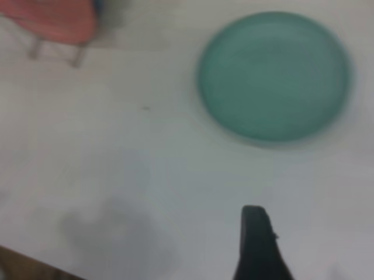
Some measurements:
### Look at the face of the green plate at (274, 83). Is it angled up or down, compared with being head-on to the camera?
up

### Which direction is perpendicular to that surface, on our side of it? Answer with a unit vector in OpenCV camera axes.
x=-0.19, y=-0.37, z=-0.91

